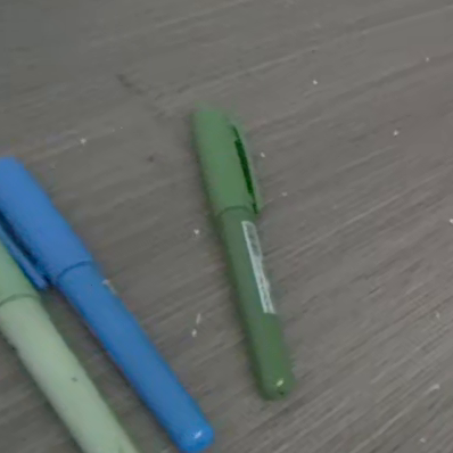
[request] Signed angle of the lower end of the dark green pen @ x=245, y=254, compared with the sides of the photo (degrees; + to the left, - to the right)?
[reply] -12
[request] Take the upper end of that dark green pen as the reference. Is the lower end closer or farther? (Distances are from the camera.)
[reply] Closer.
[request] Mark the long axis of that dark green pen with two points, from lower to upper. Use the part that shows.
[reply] x=275, y=399 and x=214, y=107
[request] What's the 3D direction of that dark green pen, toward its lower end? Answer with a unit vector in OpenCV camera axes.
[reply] [0.14, 0.76, -0.64]
